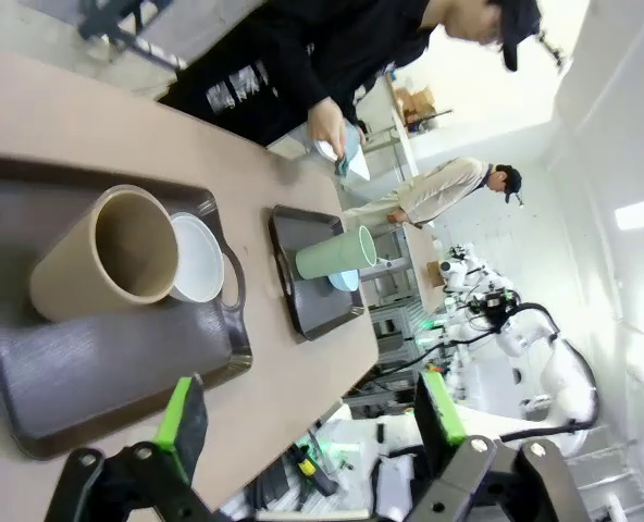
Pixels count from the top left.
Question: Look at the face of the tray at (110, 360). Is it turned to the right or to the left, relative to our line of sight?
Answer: to the right

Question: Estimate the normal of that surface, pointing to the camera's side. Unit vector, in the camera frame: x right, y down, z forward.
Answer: (0.89, -0.25, -0.39)

